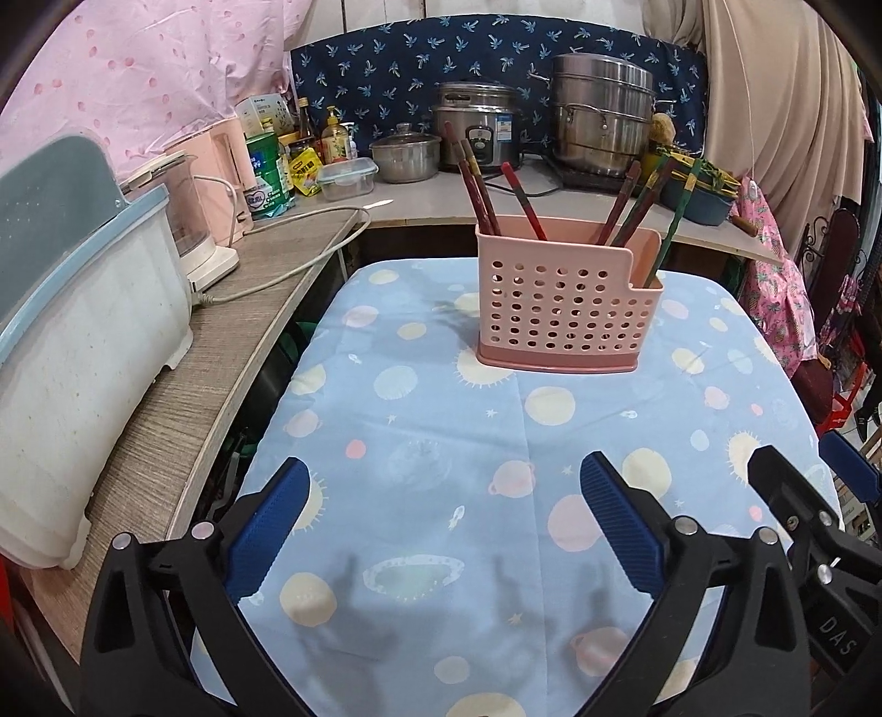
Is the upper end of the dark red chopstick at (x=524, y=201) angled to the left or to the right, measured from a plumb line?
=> To the left
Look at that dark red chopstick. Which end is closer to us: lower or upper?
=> The upper end
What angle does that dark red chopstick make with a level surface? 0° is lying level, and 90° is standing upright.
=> 60°
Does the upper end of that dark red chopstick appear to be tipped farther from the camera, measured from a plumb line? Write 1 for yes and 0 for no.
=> 0
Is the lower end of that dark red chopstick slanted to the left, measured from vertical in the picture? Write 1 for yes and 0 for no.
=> 0
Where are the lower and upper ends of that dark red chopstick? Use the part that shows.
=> (x=544, y=241) and (x=503, y=163)
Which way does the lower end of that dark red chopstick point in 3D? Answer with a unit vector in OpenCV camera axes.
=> x=0.53, y=0.45, z=0.72
